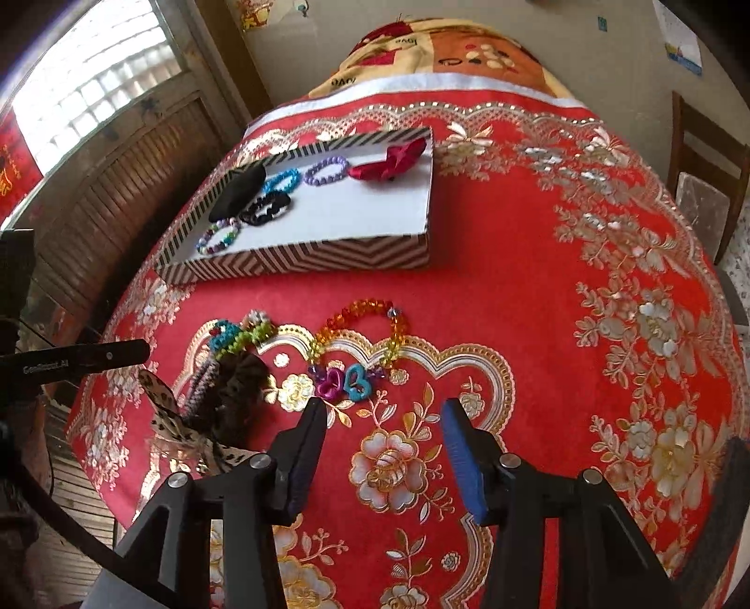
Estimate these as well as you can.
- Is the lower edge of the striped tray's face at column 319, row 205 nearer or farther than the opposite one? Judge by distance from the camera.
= Nearer
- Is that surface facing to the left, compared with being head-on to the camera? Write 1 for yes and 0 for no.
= 1
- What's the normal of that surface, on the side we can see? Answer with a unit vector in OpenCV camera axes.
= x=-0.21, y=-0.55, z=-0.81
